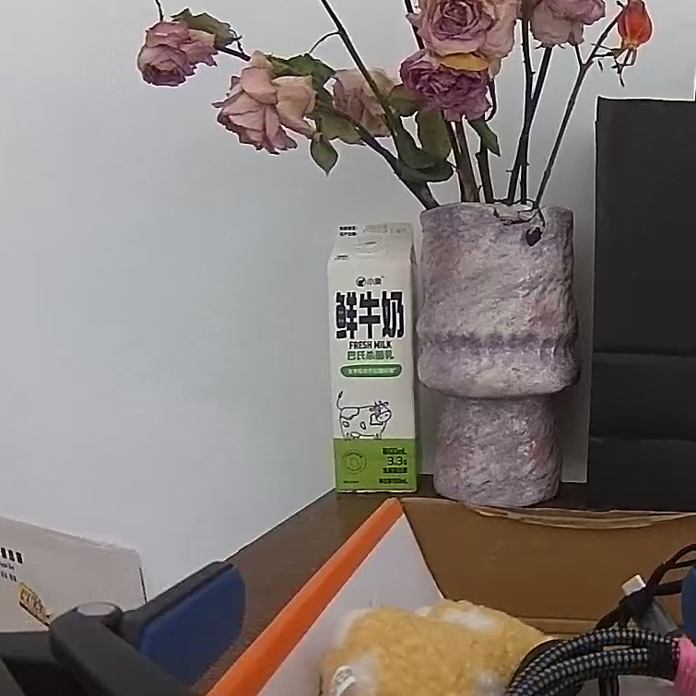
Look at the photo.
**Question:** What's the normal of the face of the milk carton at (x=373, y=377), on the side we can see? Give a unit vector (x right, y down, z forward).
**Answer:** [-0.20, 0.07, -0.98]

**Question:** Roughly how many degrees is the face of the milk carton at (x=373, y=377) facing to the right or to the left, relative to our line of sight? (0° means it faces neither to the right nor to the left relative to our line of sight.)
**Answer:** left by 9 deg

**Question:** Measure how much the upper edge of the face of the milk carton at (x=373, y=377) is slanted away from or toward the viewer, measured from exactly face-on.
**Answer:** toward by 6 deg

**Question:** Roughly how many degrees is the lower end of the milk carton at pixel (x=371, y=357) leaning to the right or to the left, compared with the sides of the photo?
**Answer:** right by 1 deg

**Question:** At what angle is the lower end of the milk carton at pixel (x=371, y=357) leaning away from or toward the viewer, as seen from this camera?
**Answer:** away by 4 deg

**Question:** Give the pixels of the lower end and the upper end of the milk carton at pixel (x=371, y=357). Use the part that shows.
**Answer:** (x=375, y=491) and (x=369, y=223)

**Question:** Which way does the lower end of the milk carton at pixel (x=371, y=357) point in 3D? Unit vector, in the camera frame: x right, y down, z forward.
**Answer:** [0.03, 1.00, 0.06]

